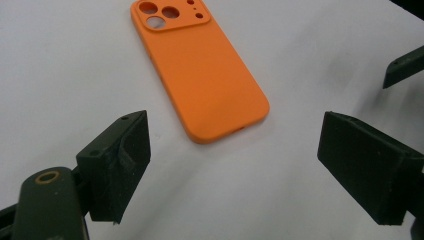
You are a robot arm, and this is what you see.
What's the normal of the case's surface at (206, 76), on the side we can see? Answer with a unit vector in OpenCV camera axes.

(0.19, -0.44, -0.88)

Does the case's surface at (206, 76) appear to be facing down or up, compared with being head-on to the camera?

up

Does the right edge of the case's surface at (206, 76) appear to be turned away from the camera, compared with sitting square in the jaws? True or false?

true

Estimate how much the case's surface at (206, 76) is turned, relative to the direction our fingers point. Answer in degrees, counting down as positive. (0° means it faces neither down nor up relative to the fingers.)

-44

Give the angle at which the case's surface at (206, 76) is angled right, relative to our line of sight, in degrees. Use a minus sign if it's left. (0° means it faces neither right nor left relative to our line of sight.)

12

